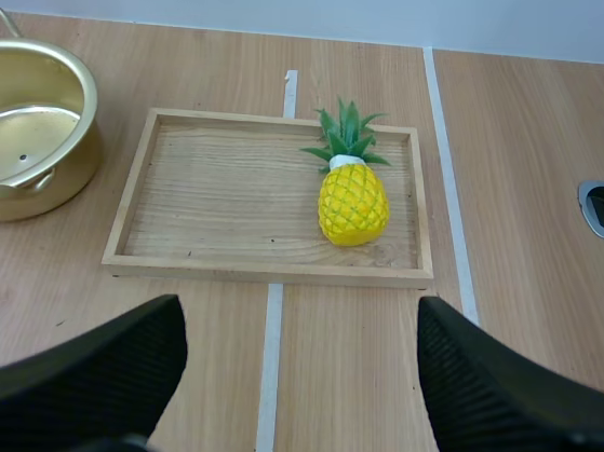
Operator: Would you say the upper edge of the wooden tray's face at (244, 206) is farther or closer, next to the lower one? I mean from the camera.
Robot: Farther
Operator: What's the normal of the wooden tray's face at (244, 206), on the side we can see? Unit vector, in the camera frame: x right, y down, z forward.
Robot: x=0.02, y=-0.44, z=-0.90
